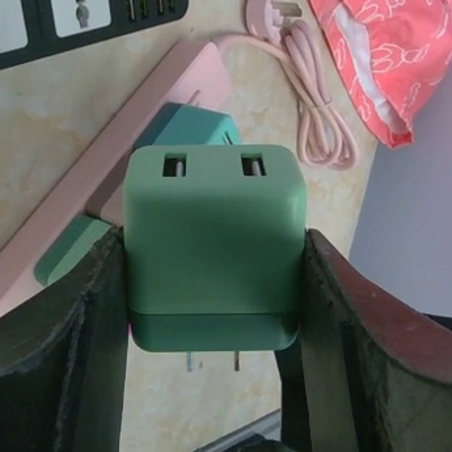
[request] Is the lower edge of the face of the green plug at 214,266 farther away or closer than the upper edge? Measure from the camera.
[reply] farther away
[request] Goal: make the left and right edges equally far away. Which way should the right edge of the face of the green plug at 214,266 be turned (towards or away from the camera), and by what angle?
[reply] turn it towards the camera by 2°
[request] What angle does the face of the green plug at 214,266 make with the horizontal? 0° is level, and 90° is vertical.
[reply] 51°
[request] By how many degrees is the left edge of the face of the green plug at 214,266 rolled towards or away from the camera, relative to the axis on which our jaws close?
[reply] towards by 2°
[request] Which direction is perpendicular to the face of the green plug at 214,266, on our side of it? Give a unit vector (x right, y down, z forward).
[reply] x=0.05, y=0.47, z=-0.88
